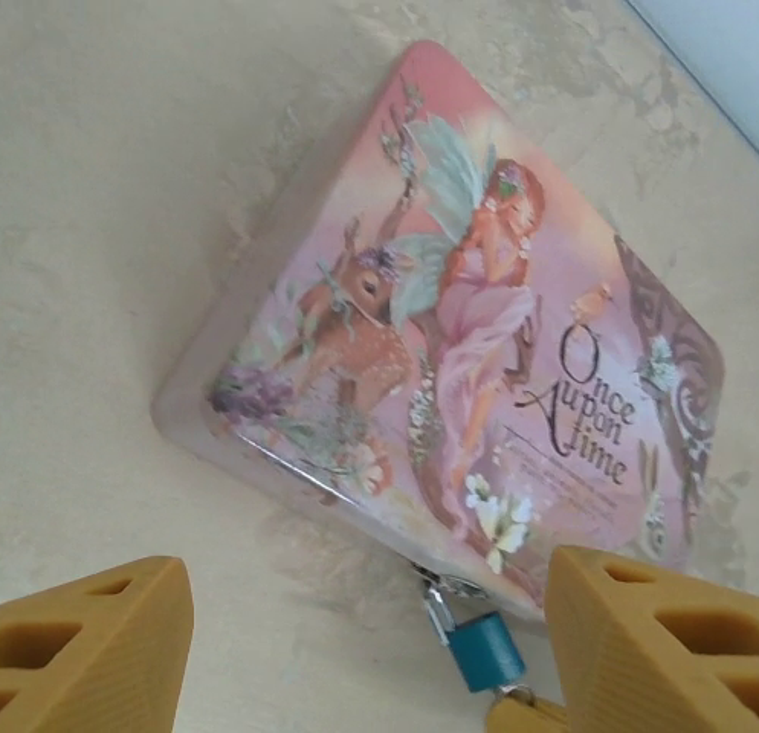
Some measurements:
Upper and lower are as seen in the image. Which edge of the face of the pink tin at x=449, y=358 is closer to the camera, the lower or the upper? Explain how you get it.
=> Normal (right, down, forward): x=0.57, y=-0.12, z=-0.81
Result: Lower
